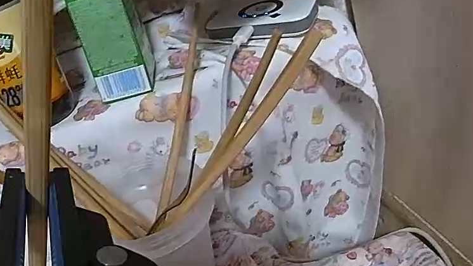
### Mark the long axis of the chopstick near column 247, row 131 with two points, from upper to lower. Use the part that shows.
column 318, row 30 and column 165, row 224

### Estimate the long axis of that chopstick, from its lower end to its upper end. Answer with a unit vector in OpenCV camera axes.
(0.51, -0.63, -0.58)

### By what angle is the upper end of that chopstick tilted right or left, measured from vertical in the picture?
38° right

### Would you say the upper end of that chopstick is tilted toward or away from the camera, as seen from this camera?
toward the camera

